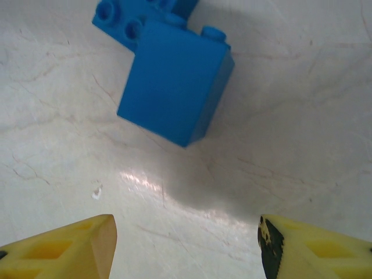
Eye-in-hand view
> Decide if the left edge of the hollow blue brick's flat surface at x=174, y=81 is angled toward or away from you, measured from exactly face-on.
Away from me
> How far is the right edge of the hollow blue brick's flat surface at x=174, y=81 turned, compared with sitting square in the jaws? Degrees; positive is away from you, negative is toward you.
-17
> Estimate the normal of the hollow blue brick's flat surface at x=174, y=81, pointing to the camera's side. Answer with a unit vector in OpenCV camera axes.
[-0.29, 0.12, -0.95]
